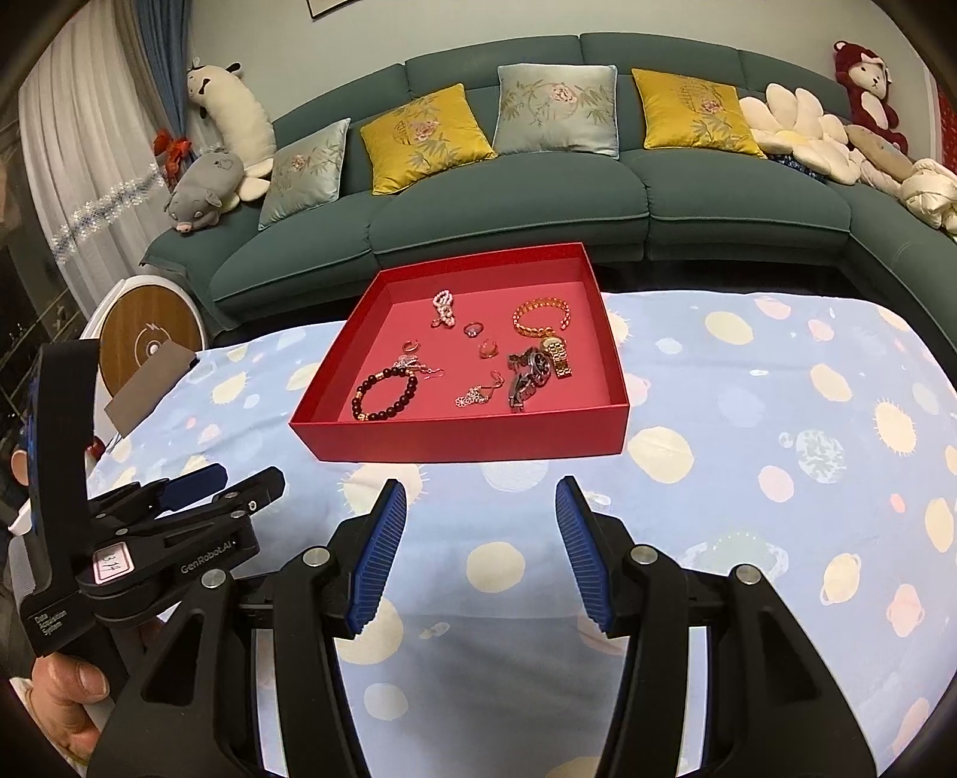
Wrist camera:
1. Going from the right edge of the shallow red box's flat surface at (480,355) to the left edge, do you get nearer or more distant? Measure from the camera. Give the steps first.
Normal (right, down, forward): x=-0.20, y=-0.70, z=-0.69
Result: More distant
